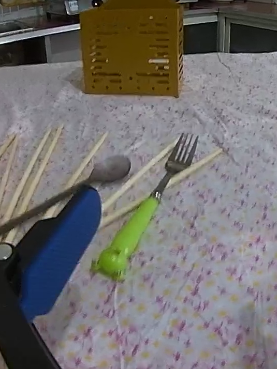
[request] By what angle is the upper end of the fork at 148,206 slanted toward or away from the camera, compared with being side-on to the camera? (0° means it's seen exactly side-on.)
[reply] 51° away
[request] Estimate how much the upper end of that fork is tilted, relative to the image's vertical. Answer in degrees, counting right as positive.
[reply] 33
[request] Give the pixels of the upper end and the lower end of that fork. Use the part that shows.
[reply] 195,135 and 103,275
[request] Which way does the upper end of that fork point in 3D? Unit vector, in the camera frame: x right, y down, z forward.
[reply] (0.41, -0.52, 0.75)
